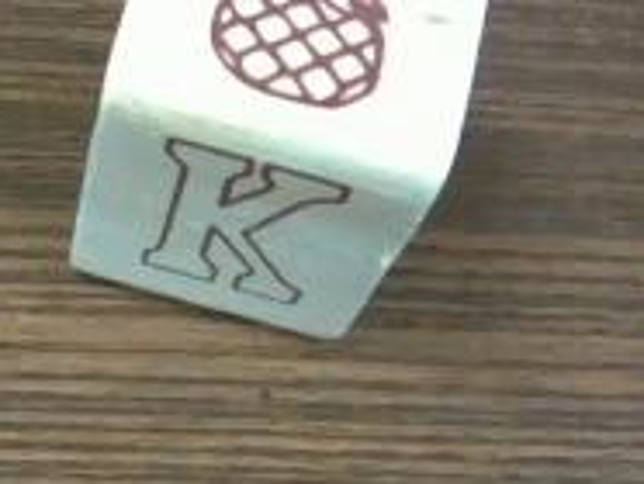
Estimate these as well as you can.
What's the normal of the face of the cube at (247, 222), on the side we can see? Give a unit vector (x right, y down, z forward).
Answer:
x=-0.16, y=0.80, z=-0.58
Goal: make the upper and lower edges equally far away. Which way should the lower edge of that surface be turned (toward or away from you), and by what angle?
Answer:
turn it 54° toward me
